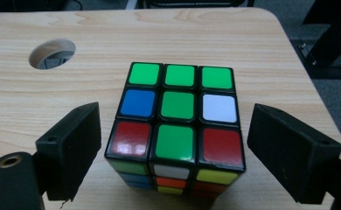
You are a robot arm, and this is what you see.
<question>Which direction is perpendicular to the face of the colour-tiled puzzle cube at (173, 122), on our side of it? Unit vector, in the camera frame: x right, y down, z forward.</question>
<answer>(-0.01, -0.56, -0.83)</answer>
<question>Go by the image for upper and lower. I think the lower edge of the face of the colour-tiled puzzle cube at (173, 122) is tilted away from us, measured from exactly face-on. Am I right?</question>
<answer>No</answer>
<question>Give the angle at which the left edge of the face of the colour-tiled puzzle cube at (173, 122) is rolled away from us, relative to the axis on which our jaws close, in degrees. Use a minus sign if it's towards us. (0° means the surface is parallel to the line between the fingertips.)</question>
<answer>5</answer>
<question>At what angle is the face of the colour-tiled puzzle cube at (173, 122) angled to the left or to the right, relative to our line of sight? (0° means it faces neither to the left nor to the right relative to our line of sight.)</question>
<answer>To the right by 1 degree</answer>
